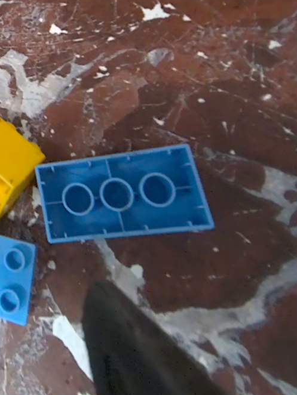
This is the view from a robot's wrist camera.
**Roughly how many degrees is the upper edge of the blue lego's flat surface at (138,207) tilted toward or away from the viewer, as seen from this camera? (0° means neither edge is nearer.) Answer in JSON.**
{"direction": "away", "degrees": 4}

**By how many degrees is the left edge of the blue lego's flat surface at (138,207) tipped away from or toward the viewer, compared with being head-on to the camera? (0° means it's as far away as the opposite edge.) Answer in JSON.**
{"direction": "toward", "degrees": 4}

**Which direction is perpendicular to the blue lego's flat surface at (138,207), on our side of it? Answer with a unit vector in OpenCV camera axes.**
(0.09, -0.09, -0.99)

